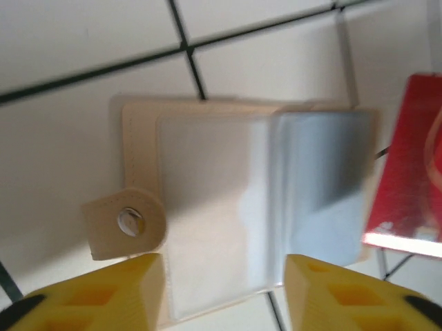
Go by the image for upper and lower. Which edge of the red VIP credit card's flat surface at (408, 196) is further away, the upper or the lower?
Lower
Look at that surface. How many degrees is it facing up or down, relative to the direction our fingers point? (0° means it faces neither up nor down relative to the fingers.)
15 deg up
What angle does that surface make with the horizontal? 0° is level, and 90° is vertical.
52 deg
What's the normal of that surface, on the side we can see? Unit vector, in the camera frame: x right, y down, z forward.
[-0.42, 0.17, -0.89]
